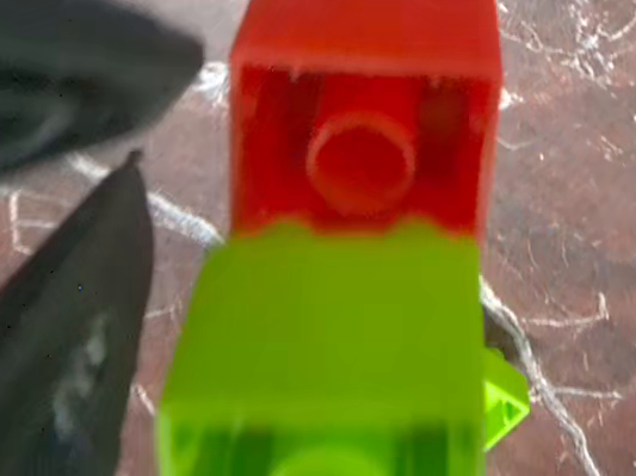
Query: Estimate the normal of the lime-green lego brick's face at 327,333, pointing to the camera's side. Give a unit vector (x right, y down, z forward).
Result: [-0.05, -0.62, -0.78]
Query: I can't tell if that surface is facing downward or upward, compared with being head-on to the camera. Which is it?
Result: Upward.
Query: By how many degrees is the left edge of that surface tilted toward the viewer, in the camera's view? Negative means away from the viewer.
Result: -3
